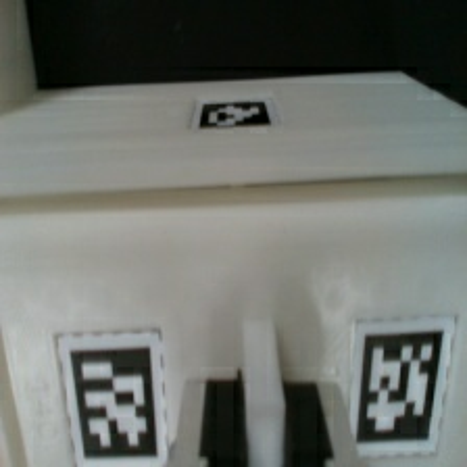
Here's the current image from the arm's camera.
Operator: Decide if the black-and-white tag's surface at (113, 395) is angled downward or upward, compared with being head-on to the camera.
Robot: downward
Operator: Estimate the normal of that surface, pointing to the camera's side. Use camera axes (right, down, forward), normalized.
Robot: x=0.01, y=0.39, z=-0.92
